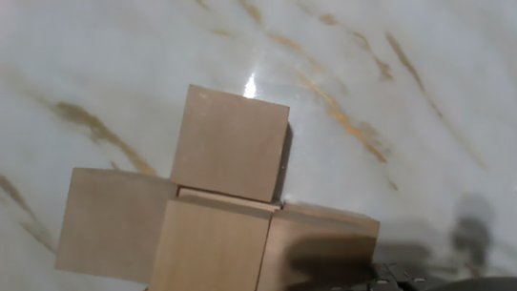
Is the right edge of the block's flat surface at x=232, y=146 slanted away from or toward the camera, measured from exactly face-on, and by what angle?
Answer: 6 deg toward
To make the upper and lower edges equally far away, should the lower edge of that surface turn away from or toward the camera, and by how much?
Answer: turn it 3 deg away from the camera
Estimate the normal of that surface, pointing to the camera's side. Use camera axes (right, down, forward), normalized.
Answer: (-0.04, -0.05, -1.00)
